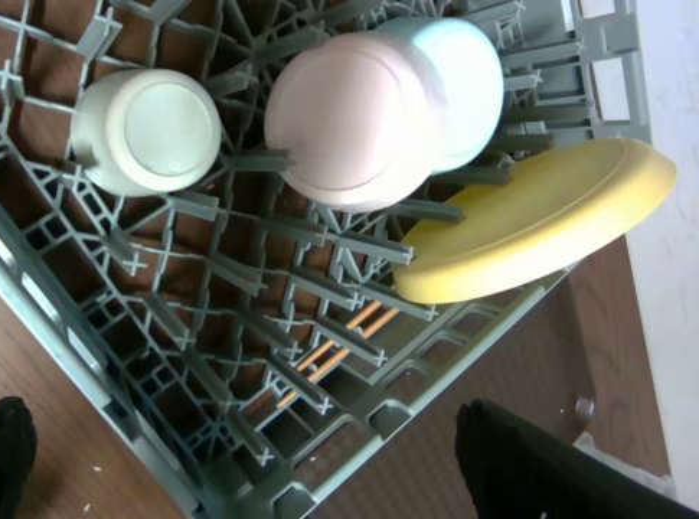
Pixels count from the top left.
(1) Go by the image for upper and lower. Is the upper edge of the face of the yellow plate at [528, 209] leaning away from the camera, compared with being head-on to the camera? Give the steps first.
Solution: Normal (right, down, forward): (-0.52, -0.78, -0.33)
Result: Yes
